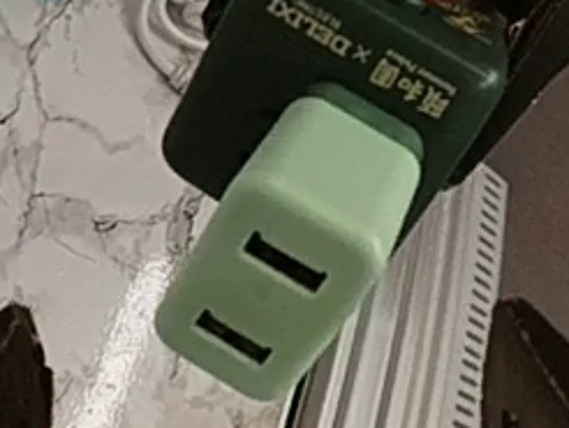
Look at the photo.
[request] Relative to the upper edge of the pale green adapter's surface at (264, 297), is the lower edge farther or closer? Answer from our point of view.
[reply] Farther.
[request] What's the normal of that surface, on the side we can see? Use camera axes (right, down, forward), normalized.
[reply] x=-0.29, y=0.46, z=-0.84
